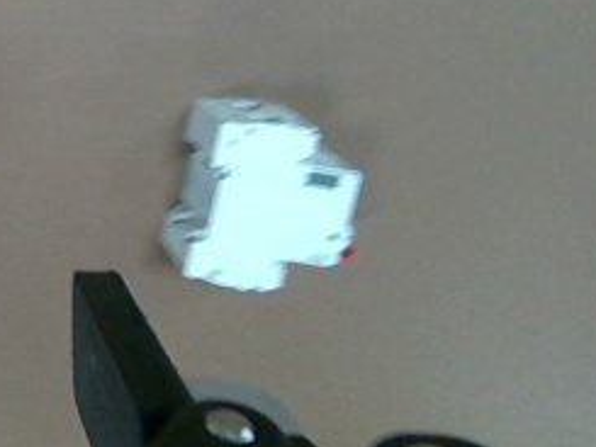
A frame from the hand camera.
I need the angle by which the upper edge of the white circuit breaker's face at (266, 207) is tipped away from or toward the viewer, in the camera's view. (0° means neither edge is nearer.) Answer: Toward by 24°.
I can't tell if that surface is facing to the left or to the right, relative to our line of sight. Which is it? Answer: Right.
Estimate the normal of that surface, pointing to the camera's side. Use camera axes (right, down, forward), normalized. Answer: x=0.40, y=0.39, z=-0.83
